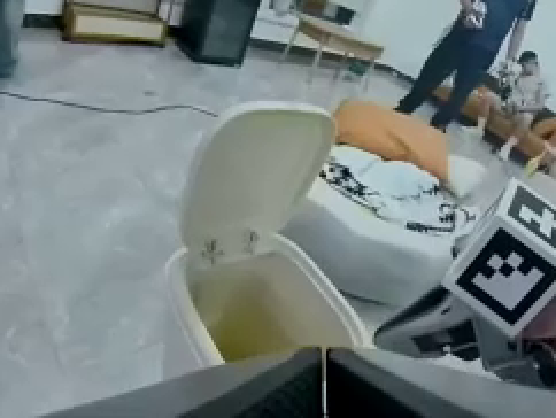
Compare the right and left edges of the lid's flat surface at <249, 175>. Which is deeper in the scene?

the right edge

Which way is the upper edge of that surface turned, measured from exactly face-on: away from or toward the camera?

toward

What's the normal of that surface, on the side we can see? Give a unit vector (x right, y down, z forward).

(0.42, 0.74, -0.52)

